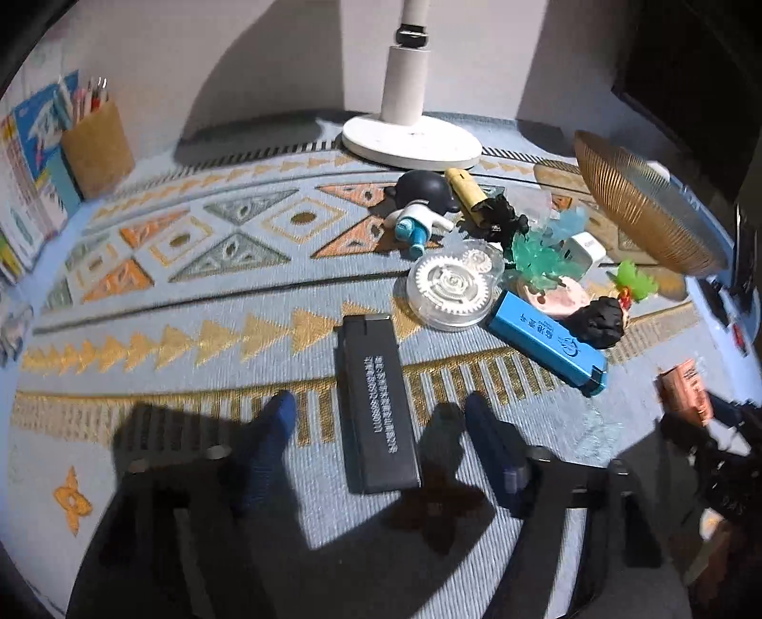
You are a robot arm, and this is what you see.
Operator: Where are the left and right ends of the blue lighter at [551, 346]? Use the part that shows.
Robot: [492, 309] and [607, 385]
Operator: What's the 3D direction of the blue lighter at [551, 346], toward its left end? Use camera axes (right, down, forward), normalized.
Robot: [-0.81, -0.50, 0.29]
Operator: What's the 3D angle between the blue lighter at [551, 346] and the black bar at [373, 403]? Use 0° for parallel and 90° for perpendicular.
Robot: 47°
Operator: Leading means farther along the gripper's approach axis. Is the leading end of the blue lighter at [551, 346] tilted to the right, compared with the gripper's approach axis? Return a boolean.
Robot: false
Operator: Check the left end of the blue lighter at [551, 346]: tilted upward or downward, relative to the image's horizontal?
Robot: up
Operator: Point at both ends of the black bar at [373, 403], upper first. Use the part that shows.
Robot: [362, 313] and [385, 493]
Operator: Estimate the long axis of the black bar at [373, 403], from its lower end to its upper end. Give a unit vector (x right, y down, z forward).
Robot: [-0.13, -0.83, 0.54]
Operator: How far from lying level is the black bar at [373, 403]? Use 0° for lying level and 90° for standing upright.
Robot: 3°
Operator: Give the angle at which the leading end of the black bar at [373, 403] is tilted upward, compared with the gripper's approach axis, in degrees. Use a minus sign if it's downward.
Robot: 43
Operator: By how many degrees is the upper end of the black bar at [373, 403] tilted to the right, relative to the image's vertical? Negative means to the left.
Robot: -7
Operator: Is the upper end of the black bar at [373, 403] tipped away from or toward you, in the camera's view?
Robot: away
